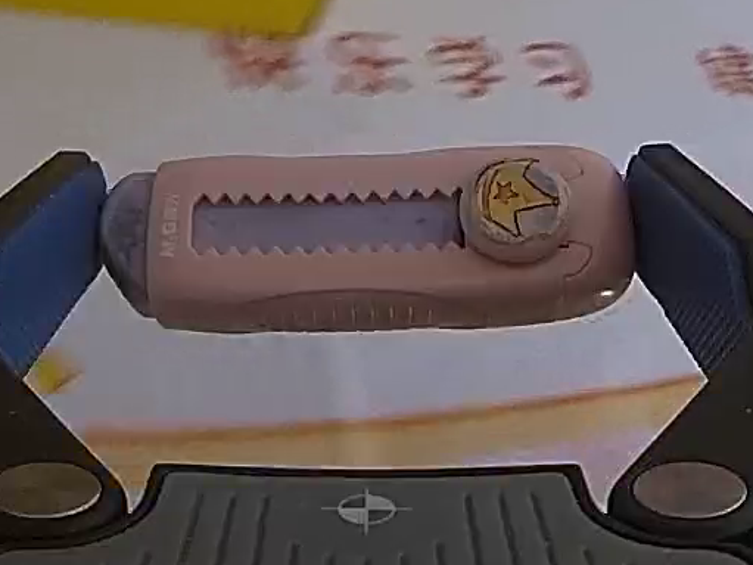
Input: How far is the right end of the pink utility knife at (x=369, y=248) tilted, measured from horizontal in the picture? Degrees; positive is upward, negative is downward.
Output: 3
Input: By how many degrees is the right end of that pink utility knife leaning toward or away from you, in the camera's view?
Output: away from me by 2°
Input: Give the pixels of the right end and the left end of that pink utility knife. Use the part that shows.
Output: (x=636, y=227) and (x=101, y=256)
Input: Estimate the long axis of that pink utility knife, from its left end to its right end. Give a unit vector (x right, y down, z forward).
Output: (1.00, -0.06, 0.03)
